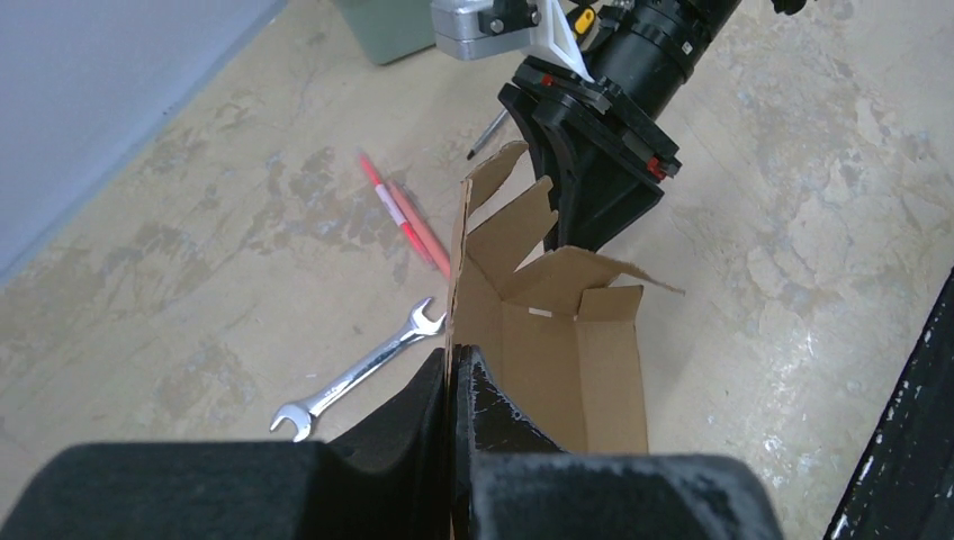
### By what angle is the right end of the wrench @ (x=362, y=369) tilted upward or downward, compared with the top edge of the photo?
38° upward

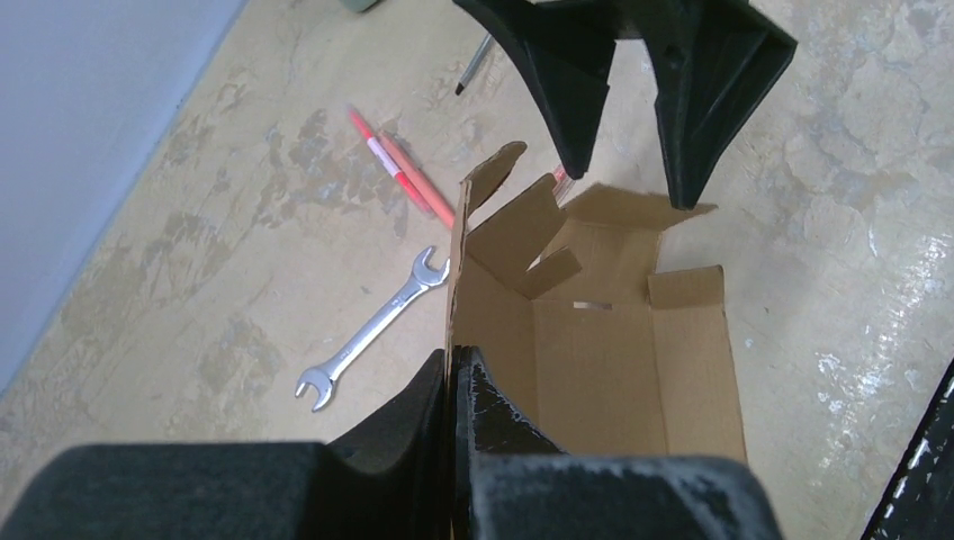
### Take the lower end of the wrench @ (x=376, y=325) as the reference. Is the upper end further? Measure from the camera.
No

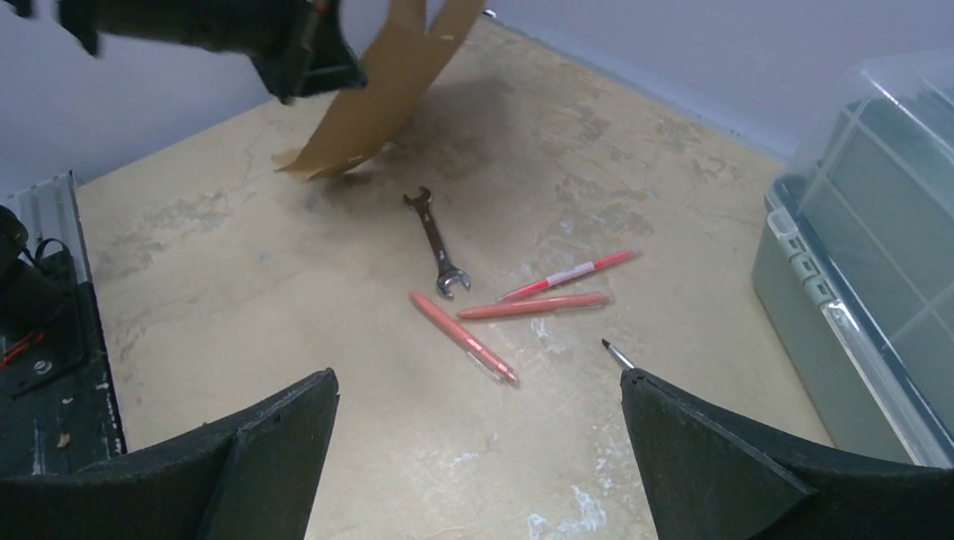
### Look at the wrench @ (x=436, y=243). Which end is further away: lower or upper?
The upper end

